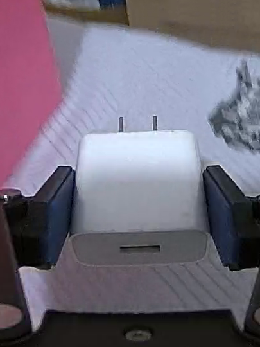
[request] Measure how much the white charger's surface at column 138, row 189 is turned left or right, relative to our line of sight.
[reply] 3° left
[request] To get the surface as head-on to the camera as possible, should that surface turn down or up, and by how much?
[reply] turn it 32° down
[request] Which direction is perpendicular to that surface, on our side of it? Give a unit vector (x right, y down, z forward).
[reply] x=-0.06, y=-0.55, z=-0.83
